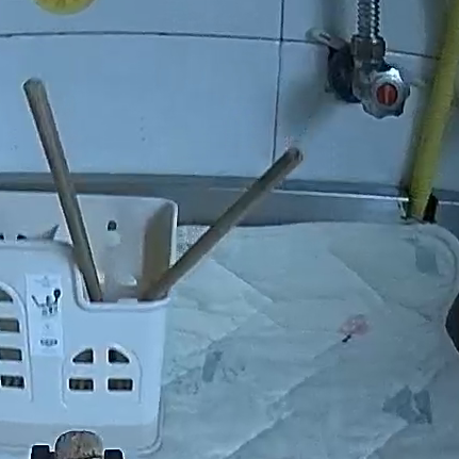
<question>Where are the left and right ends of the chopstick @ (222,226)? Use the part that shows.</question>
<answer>(144,303) and (299,149)</answer>
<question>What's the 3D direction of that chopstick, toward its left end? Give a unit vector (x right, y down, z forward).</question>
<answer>[-0.59, 0.57, 0.58]</answer>
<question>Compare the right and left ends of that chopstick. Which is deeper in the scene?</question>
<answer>the left end</answer>
